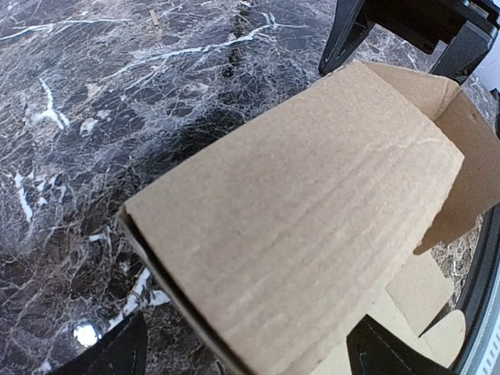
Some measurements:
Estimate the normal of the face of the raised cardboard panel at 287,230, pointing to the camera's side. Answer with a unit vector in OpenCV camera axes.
(0.09, -0.46, -0.88)
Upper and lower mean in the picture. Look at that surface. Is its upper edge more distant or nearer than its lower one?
More distant
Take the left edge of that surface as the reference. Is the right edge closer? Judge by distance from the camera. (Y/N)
N
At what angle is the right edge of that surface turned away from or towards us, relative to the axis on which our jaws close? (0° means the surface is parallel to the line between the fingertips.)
5° away from us
